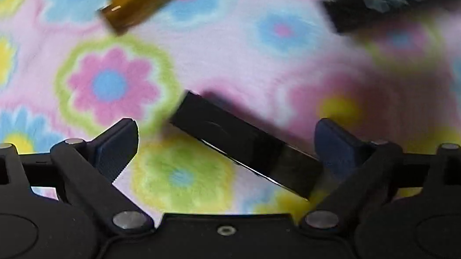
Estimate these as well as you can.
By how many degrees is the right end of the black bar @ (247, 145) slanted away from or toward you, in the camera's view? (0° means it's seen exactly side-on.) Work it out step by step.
Ends: right (317, 183); left (179, 104)
Axis, left to right (right, down, forward): [0.86, 0.51, -0.09]
Result: 1° toward me
